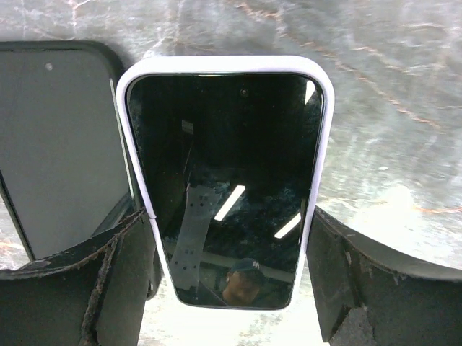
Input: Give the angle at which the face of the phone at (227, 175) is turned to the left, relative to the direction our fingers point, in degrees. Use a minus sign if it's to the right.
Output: 4
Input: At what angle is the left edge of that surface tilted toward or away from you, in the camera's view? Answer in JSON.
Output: {"direction": "away", "degrees": 6}
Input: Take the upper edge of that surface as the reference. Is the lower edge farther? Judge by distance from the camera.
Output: Yes
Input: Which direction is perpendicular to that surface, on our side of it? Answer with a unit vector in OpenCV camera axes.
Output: x=-0.08, y=0.53, z=-0.85
